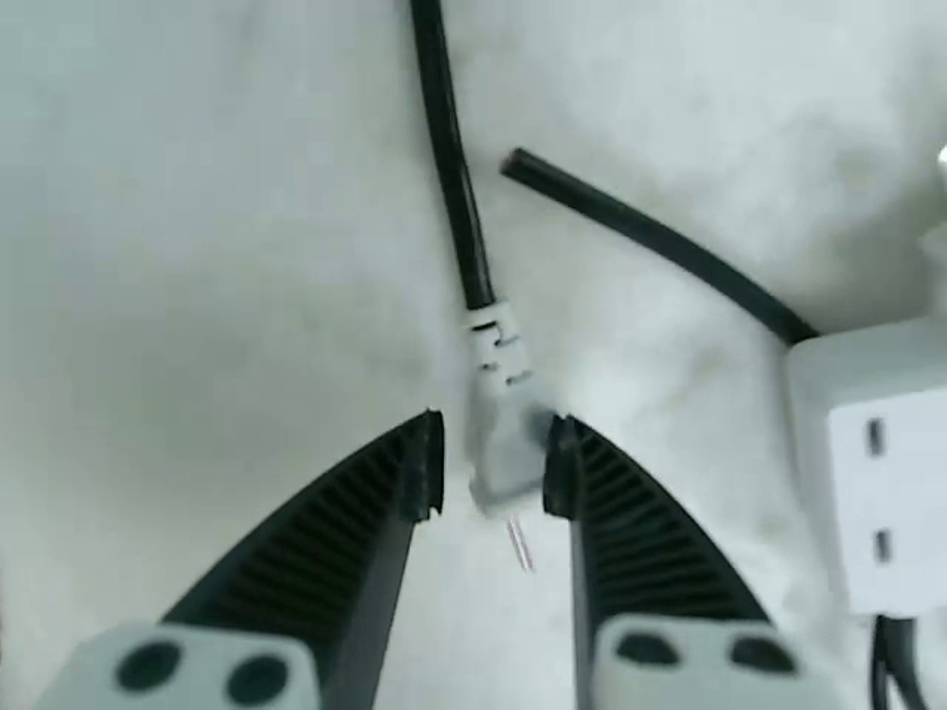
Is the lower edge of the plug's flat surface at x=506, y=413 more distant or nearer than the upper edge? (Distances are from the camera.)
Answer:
More distant.
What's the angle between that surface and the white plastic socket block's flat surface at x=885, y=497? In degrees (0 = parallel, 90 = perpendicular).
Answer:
6°.
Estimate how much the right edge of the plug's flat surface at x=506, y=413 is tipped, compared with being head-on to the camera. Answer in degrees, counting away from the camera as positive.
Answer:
3
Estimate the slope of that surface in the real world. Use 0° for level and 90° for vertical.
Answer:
3°.
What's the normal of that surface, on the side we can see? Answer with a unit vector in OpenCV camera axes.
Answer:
x=0.01, y=0.37, z=-0.93
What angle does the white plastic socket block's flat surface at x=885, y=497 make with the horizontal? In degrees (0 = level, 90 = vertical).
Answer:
3°.
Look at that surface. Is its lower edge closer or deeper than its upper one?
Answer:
Deeper.
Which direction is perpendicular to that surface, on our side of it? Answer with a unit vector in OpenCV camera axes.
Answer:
x=-0.09, y=0.41, z=-0.91
